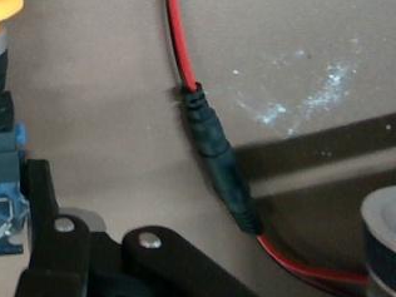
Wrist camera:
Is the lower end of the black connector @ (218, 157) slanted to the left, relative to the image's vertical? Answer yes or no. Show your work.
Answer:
Ends: lower (254, 236); upper (187, 88)
Result: no
